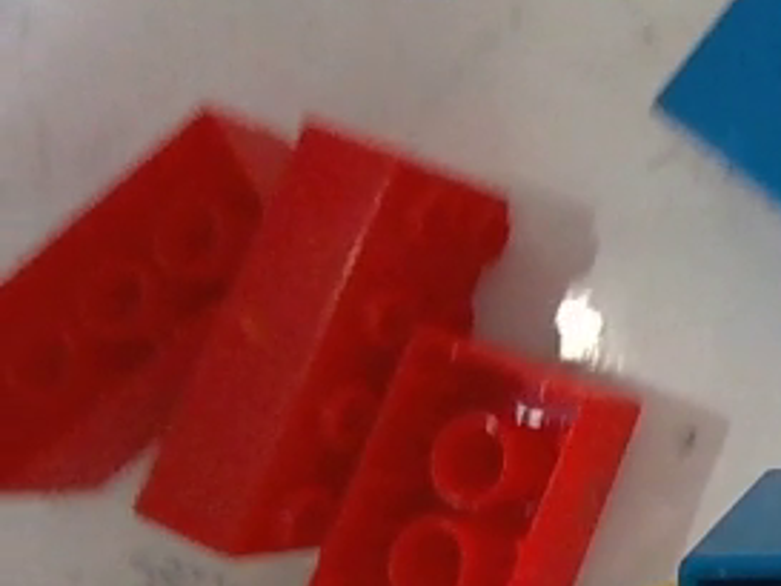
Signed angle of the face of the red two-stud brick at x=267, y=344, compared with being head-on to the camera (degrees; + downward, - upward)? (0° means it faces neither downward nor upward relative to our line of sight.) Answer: -8
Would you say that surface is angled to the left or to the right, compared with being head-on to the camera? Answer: left
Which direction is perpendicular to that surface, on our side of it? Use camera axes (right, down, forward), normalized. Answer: x=-0.58, y=-0.14, z=-0.80
